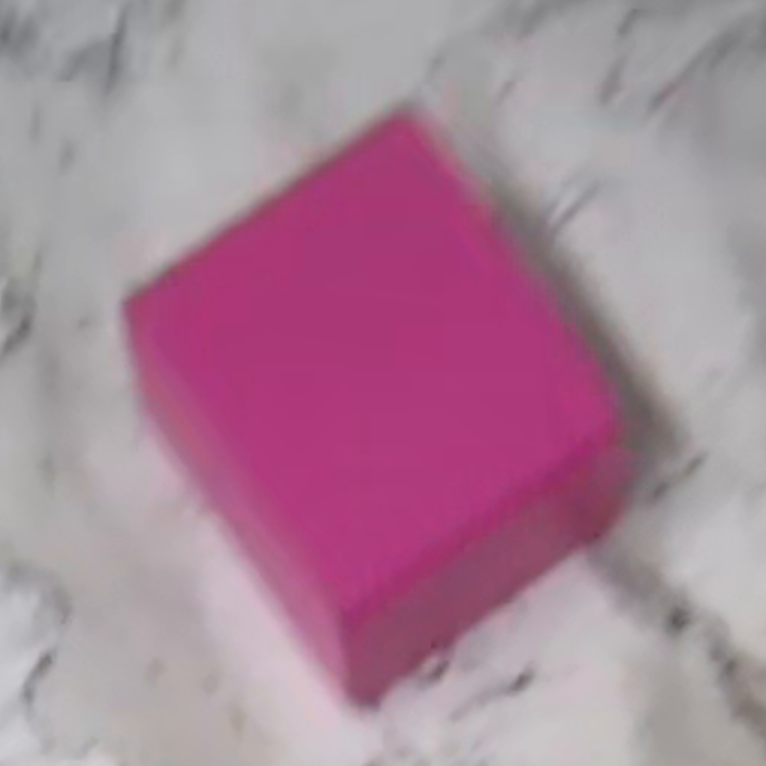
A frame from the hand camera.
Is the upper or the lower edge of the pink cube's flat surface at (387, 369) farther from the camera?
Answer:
upper
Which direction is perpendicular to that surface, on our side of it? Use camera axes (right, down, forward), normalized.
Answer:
[-0.02, -0.54, -0.84]
